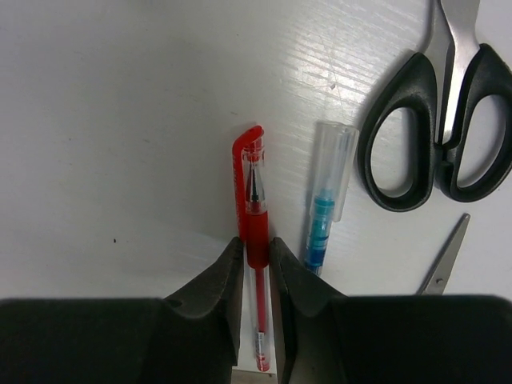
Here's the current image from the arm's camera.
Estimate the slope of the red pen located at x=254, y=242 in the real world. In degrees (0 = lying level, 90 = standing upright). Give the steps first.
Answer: Ends: upper x=245, y=126; lower x=264, y=371
Axis, lower to upper (right, down, forward): [-0.06, -0.87, -0.48]
Up: [0.02, 0.48, -0.88]
Result: 0°
